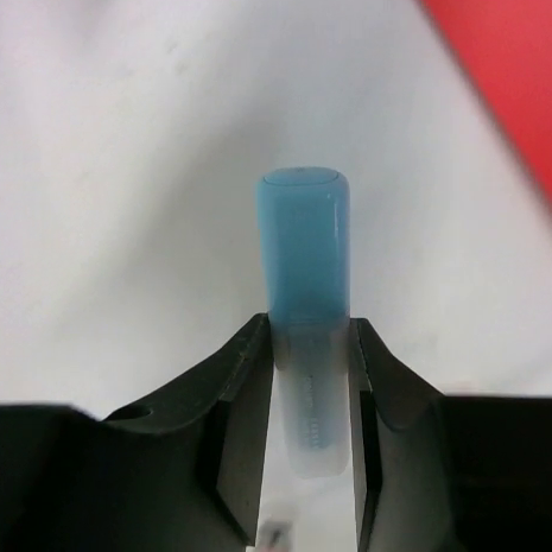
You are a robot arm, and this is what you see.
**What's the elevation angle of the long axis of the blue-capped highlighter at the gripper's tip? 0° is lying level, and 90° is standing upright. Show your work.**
Ends: upper (299, 168); lower (319, 475)
Axis, lower to upper (right, down, forward): [-0.09, -0.85, -0.52]
Up: [-0.19, 0.59, -0.78]
Result: 5 degrees.

